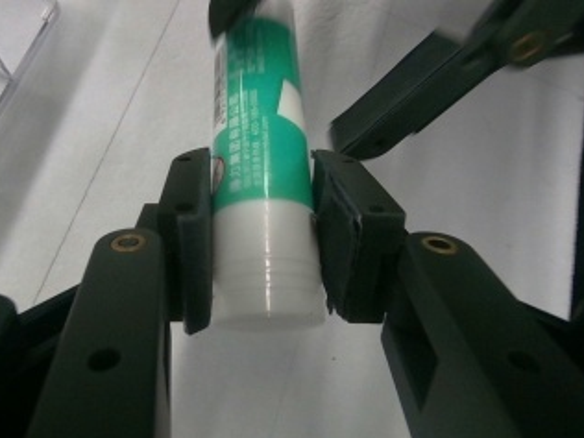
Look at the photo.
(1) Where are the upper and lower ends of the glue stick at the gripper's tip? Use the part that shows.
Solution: 247,4 and 273,328
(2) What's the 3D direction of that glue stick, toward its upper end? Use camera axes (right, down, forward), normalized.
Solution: x=-0.10, y=-0.94, z=0.32
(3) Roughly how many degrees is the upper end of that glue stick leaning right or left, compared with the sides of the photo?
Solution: 5 degrees left
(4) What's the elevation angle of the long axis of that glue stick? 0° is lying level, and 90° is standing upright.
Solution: 5 degrees
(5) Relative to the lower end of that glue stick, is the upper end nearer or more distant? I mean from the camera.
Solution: more distant
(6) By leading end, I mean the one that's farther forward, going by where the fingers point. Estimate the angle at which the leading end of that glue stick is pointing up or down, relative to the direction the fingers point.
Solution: 54 degrees up
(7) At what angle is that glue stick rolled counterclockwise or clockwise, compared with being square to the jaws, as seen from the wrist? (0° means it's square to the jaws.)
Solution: 4 degrees counterclockwise
